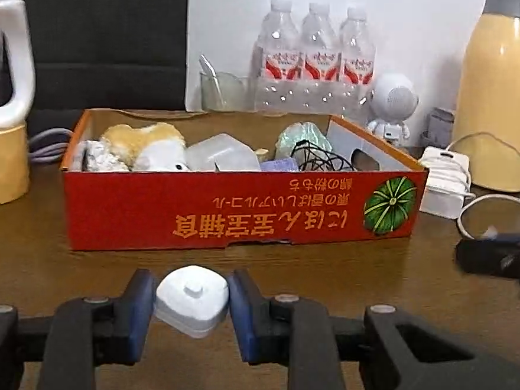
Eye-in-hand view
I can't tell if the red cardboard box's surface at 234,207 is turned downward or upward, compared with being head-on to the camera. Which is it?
downward
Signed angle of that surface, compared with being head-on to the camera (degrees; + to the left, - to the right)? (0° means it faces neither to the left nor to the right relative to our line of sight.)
-12
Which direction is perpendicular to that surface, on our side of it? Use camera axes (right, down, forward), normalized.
(0.23, 0.45, -0.86)
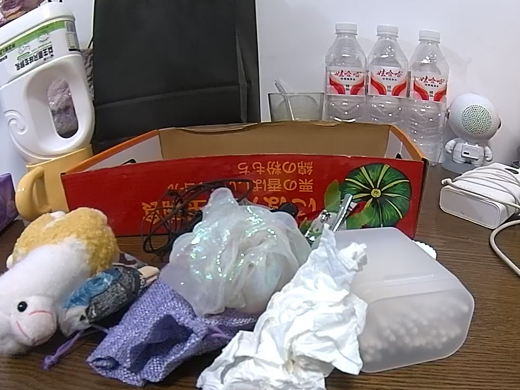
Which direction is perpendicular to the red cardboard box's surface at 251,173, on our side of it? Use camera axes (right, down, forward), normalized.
(-0.19, 0.34, -0.92)
